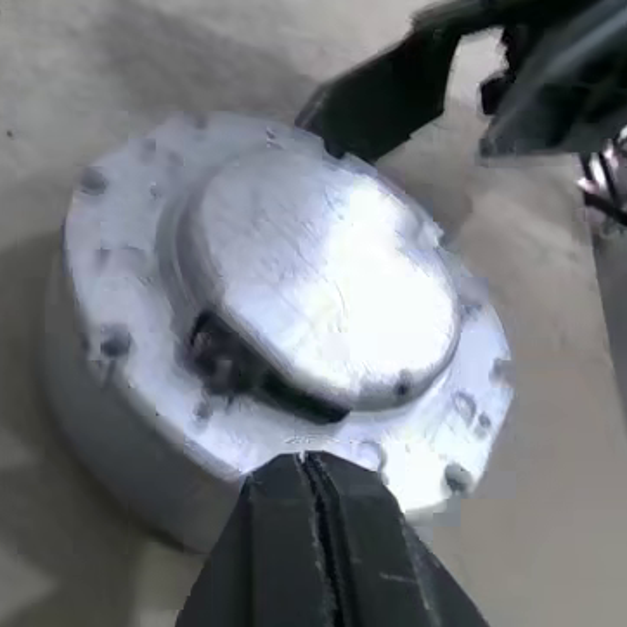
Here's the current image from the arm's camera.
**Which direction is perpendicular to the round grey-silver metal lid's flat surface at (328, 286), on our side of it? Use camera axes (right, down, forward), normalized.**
x=0.45, y=-0.56, z=-0.69

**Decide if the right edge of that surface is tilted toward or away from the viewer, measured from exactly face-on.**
Away.

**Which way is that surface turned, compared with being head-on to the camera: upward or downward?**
Up.

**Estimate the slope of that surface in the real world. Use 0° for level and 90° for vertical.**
7°.

